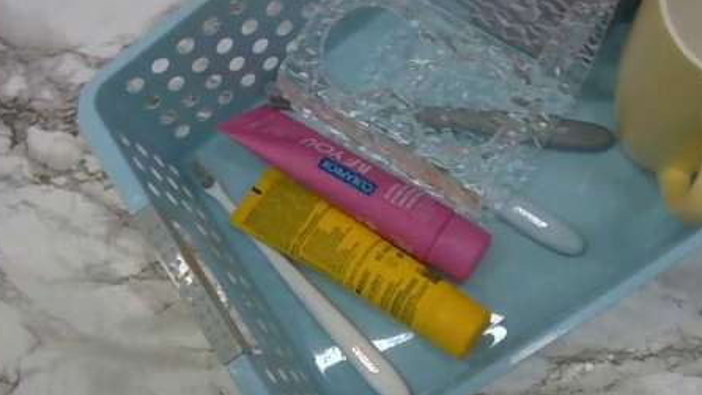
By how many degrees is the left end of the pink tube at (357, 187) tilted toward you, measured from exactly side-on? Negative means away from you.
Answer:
-21
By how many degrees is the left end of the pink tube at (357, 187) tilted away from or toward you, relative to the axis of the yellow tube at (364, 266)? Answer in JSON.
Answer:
{"direction": "toward", "degrees": 8}
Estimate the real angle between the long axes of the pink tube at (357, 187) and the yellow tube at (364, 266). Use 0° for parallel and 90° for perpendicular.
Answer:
8°
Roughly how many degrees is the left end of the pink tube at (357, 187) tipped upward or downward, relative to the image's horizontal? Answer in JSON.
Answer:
{"direction": "up", "degrees": 31}
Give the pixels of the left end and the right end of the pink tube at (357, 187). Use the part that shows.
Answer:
(226, 109) and (479, 261)
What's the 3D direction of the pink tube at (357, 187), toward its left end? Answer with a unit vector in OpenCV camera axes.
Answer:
x=-0.81, y=-0.48, z=0.34
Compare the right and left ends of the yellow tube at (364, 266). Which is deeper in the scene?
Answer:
Left
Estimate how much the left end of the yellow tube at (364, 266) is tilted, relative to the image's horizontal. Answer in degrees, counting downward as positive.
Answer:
-32
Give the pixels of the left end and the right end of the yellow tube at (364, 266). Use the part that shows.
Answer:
(245, 191) and (478, 338)
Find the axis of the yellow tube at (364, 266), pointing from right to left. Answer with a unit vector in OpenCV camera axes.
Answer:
x=-0.77, y=-0.44, z=0.46
